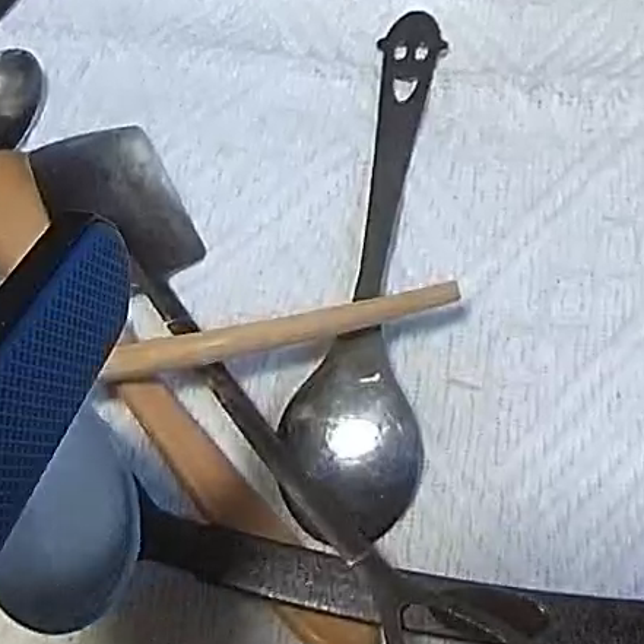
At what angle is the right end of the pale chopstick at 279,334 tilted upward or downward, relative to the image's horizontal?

12° up.

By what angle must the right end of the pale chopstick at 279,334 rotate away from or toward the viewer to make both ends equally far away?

Turn it 6° away from the viewer.

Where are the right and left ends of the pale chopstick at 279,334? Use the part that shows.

461,290 and 95,368

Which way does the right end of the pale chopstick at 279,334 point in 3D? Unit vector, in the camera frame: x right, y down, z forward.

x=0.97, y=-0.24, z=-0.05

